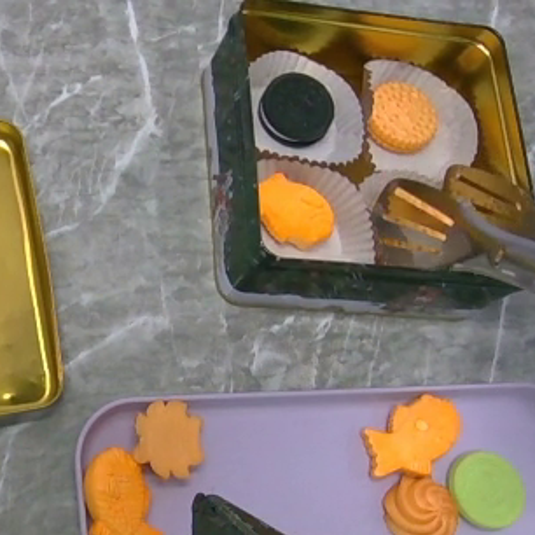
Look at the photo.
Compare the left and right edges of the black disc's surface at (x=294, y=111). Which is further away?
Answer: right
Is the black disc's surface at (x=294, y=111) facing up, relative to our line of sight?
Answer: yes
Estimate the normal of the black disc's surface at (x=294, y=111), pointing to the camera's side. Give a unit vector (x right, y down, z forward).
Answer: (0.36, -0.34, -0.87)
